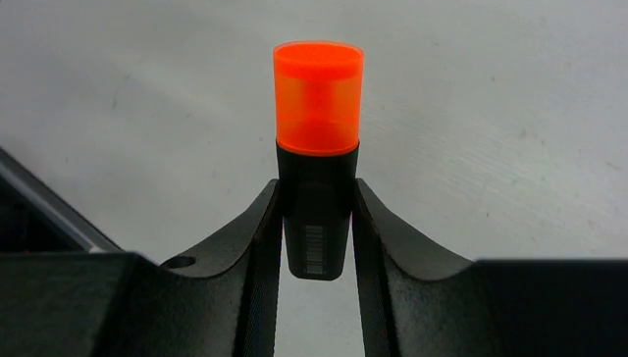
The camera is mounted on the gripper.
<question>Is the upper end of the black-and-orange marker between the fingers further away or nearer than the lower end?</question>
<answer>Nearer.</answer>
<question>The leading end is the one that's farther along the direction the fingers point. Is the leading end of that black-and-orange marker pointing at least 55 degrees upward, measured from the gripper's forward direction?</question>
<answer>Yep.</answer>
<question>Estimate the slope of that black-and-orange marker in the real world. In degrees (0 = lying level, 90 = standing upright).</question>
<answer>38 degrees.</answer>
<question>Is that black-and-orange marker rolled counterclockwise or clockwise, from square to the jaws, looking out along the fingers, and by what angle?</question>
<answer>0 degrees.</answer>
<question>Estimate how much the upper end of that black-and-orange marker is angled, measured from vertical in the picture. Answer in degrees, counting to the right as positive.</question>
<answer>0</answer>
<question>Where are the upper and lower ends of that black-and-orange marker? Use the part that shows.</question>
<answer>(316, 41) and (317, 280)</answer>
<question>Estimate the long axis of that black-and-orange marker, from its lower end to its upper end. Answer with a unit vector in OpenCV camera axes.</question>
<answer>x=-0.01, y=-0.81, z=-0.58</answer>
